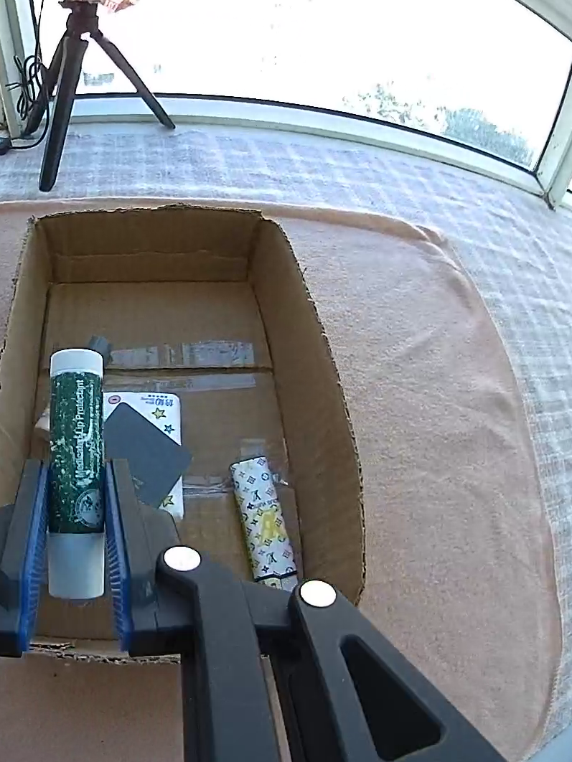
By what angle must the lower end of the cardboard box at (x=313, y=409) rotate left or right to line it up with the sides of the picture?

turn it 12 deg left

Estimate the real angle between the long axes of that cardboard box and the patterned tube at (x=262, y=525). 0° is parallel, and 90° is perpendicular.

10 deg

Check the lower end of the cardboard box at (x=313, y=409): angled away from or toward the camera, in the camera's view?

toward

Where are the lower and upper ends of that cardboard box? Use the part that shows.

(x=337, y=604) and (x=259, y=220)

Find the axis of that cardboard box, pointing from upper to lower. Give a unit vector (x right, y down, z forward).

(0.19, 0.87, -0.46)

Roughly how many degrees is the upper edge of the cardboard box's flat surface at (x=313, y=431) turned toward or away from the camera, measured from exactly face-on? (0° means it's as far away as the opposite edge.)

4 deg away

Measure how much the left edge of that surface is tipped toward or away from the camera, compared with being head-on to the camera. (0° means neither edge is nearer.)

57 deg away

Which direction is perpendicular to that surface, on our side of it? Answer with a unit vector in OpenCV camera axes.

(-0.87, -0.07, -0.48)

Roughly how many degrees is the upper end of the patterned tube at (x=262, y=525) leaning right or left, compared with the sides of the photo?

14 deg left

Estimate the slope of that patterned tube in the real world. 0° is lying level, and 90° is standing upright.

2 deg

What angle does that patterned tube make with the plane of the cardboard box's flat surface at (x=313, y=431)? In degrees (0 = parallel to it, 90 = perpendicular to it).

10 deg

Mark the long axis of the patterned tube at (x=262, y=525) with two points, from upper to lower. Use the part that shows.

(x=245, y=458) and (x=277, y=591)

